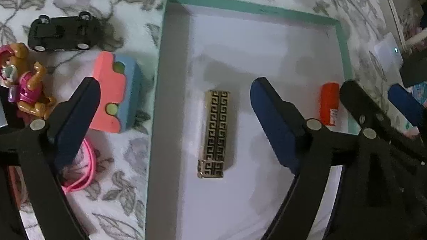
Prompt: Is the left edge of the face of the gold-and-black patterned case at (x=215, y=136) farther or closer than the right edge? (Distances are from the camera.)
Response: Closer.

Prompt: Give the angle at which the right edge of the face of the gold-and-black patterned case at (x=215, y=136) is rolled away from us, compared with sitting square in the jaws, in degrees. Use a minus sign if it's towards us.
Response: 7

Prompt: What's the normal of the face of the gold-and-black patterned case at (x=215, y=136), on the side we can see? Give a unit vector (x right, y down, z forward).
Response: x=0.30, y=-0.04, z=-0.95

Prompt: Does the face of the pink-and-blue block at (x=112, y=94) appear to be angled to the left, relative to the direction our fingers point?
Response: No.

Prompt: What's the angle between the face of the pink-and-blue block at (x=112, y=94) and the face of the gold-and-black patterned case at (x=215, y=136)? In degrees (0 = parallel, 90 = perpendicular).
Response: 4°.

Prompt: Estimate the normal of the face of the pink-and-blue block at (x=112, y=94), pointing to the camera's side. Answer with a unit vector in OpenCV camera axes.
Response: x=0.37, y=-0.02, z=-0.93

